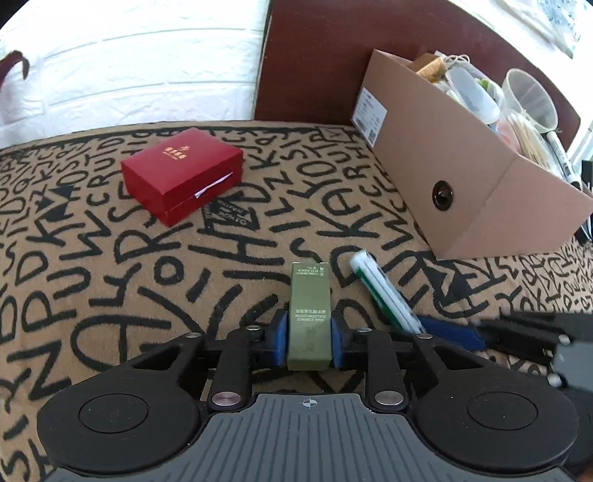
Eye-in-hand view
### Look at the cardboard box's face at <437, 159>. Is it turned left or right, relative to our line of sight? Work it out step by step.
Normal (right, down, forward): (-0.97, 0.03, -0.24)
Result: Left.

